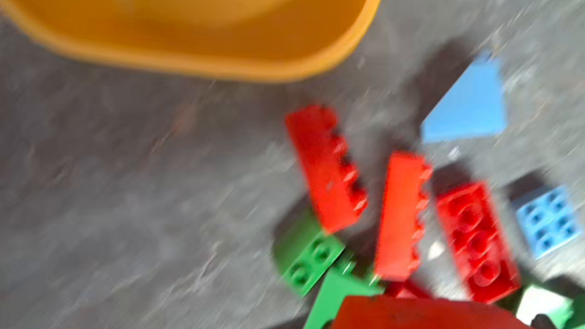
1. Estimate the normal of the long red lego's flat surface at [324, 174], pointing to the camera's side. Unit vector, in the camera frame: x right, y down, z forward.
(-0.26, 0.07, -0.96)
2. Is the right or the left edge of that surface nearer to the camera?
The right edge.
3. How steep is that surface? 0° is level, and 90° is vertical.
1 degree.
